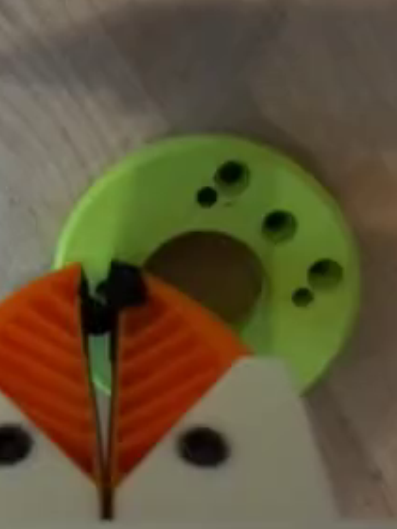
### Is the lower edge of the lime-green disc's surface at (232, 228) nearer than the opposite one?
No.

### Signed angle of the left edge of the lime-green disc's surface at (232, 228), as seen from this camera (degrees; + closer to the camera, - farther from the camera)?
7

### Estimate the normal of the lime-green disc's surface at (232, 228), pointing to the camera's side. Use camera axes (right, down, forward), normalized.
(0.07, 0.29, -0.95)

